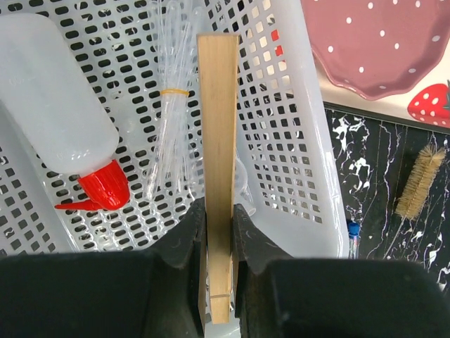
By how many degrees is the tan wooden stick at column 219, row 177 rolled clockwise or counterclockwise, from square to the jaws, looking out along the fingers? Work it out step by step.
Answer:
Ends: upper column 220, row 34; lower column 219, row 323
Axis, lower to upper (right, down, forward): x=0.01, y=-0.87, z=-0.50
Fingers: x=0.01, y=-0.75, z=0.66
Result: 0°
